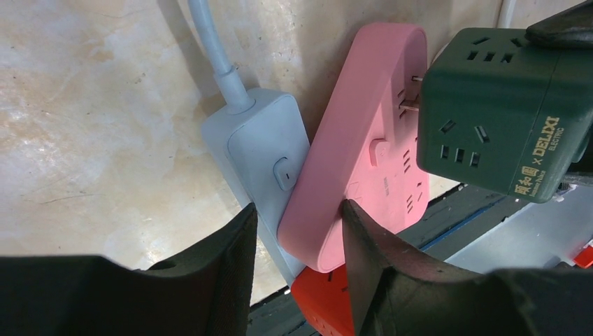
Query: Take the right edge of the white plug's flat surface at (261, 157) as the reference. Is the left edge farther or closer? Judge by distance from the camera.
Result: closer
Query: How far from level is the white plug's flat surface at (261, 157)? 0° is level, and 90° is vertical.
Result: 17 deg
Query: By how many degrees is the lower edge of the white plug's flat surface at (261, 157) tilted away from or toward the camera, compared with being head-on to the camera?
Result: away by 21 deg
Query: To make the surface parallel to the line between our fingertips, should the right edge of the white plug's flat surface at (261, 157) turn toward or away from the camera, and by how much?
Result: turn it toward the camera by 41 deg
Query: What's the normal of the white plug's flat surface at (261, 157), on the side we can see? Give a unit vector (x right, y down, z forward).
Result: x=0.65, y=0.32, z=-0.69
